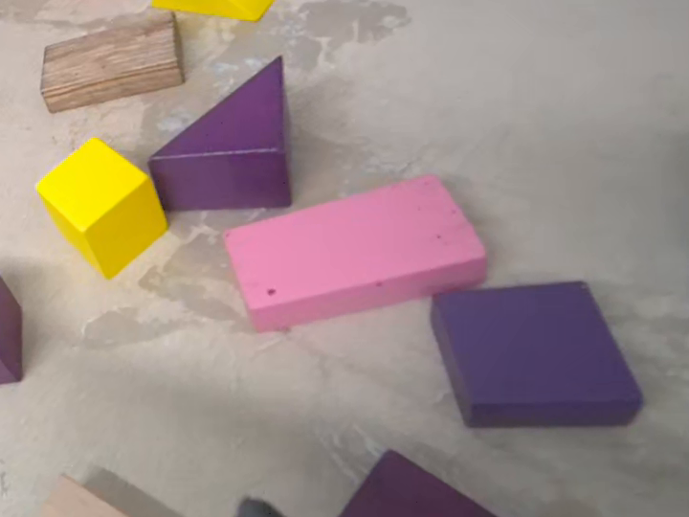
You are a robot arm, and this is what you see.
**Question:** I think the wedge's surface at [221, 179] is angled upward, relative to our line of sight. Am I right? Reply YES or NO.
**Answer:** NO

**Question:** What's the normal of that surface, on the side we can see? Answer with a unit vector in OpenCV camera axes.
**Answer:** x=0.04, y=0.82, z=-0.57

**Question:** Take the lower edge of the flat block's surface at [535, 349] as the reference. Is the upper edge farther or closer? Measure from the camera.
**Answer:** farther

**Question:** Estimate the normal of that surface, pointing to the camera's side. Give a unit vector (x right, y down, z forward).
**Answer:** x=-0.01, y=-0.53, z=-0.85

